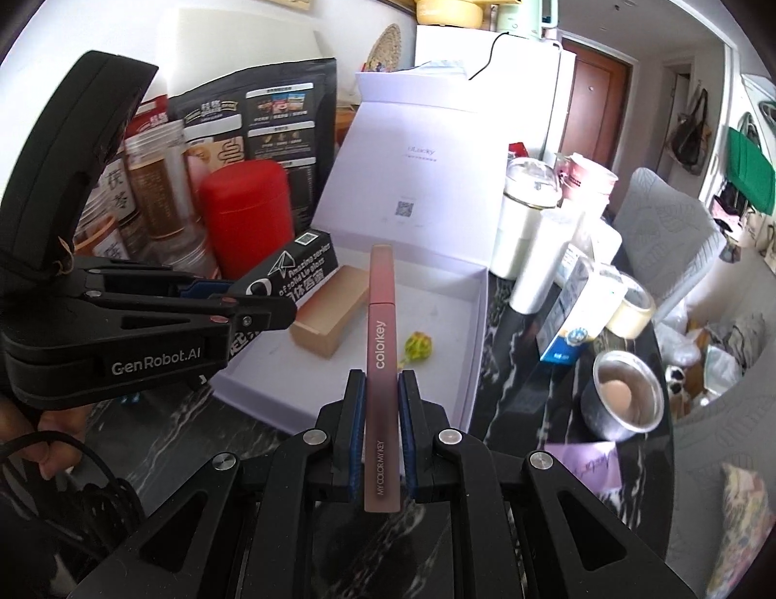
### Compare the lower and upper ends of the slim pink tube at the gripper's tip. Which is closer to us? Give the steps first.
Ends: upper (380, 245); lower (383, 513)
Axis, lower to upper (right, down, forward): [-0.02, -0.85, 0.53]
Result: lower

